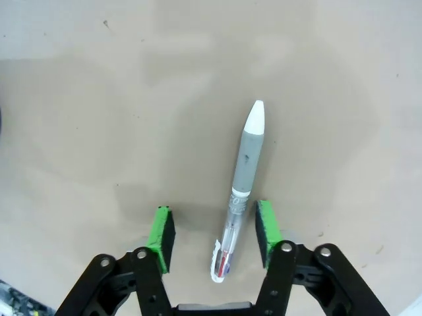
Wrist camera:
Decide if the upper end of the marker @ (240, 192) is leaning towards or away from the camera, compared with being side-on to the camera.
towards

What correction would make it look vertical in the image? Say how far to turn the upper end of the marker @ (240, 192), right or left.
turn it left by 14°

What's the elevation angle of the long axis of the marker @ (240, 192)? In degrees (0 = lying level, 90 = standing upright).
1°

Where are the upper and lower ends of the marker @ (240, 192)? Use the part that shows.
(260, 100) and (217, 282)

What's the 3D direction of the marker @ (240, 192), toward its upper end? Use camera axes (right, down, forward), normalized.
(0.13, -0.88, -0.46)

